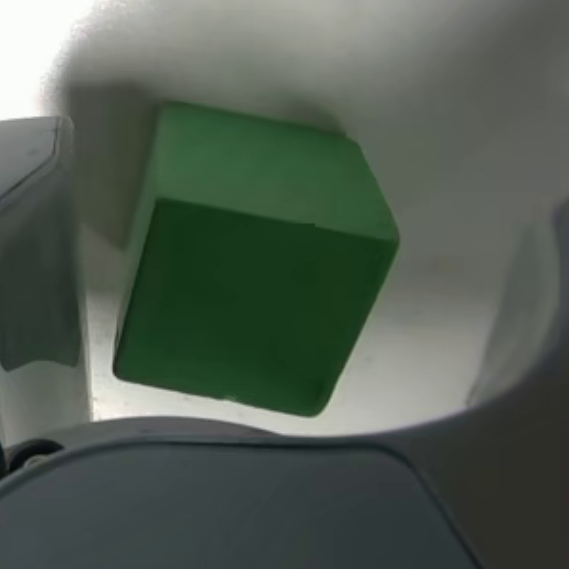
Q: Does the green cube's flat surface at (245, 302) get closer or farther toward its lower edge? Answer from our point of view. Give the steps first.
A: Normal (right, down, forward): (0.11, 0.57, -0.81)
Result: farther
